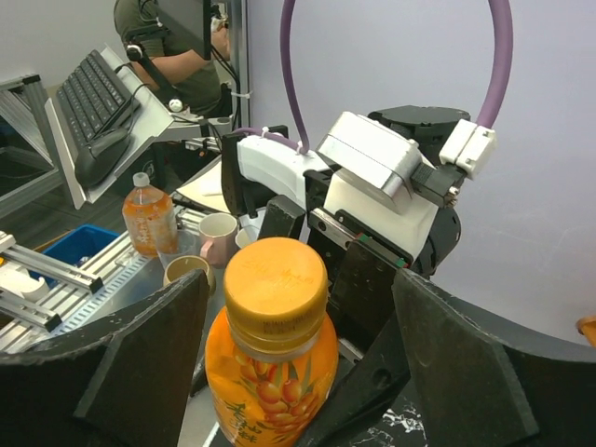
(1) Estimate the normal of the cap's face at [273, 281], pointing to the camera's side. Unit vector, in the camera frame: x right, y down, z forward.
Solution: (0.01, -0.72, -0.70)
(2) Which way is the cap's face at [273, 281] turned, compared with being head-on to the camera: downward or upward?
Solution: Up.
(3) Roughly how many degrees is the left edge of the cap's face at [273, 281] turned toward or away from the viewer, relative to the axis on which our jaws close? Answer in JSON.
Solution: {"direction": "toward", "degrees": 1}
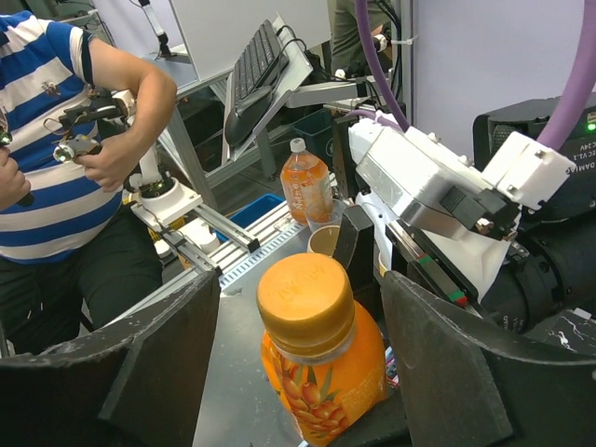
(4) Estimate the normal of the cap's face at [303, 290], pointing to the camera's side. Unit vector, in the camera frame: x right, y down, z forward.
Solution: (-0.21, -0.70, -0.69)
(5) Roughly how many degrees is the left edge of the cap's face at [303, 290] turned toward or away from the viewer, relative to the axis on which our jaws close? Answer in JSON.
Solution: {"direction": "away", "degrees": 11}
